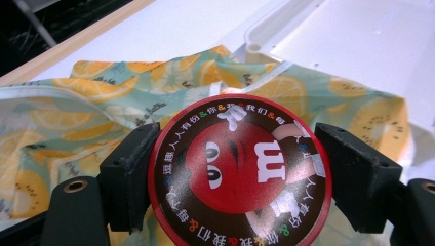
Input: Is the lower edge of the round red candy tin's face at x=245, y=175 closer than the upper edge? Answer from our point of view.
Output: Yes
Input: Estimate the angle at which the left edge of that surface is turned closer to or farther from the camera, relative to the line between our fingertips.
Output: Closer by 1°
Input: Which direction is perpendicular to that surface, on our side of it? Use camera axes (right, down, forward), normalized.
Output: [0.01, -0.40, -0.92]
